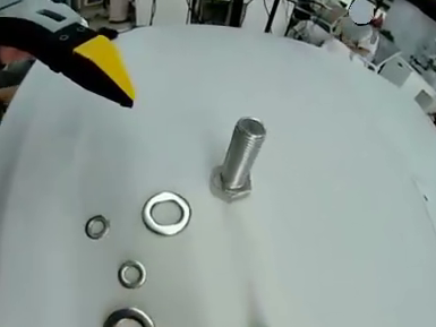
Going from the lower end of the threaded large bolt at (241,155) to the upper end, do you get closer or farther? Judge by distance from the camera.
closer
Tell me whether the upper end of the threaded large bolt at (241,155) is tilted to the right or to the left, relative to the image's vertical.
to the right
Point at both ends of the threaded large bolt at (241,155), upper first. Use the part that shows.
(255,118) and (227,192)
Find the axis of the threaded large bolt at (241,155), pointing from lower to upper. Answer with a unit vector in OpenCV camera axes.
(0.19, -0.68, -0.71)
